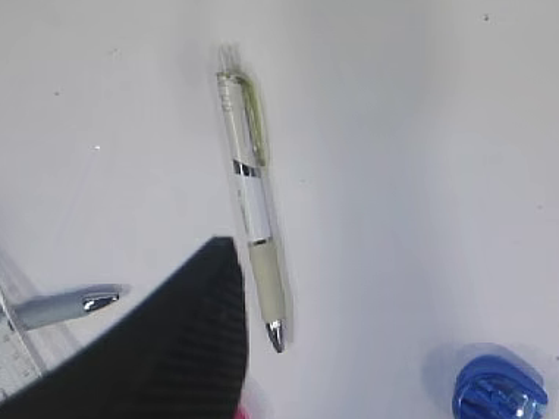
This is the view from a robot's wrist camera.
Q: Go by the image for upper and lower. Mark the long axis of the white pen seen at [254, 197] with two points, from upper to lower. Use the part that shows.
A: [230, 48] and [279, 352]
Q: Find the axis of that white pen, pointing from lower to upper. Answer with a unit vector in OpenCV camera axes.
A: [-0.17, -0.98, -0.08]
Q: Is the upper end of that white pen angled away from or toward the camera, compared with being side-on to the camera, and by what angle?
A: 3° toward
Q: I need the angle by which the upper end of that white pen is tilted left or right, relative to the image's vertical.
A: 9° left
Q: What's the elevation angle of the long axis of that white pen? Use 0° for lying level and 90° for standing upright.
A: 2°
